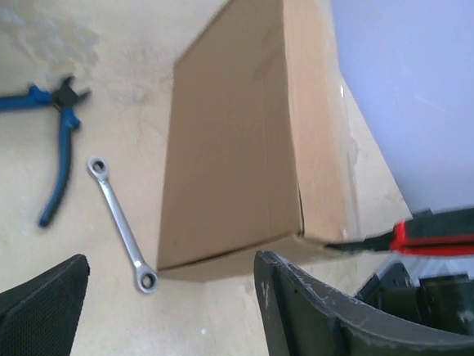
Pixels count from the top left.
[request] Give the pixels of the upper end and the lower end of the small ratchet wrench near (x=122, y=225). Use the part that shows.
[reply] (x=93, y=157) and (x=152, y=292)
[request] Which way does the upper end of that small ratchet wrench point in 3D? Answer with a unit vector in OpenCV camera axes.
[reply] (-0.42, -0.91, 0.05)
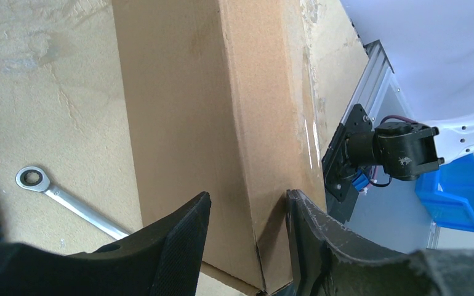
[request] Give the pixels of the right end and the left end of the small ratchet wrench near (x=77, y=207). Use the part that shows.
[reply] (x=126, y=238) and (x=19, y=170)
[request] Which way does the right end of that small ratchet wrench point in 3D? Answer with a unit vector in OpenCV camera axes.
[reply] (0.62, 0.68, 0.39)
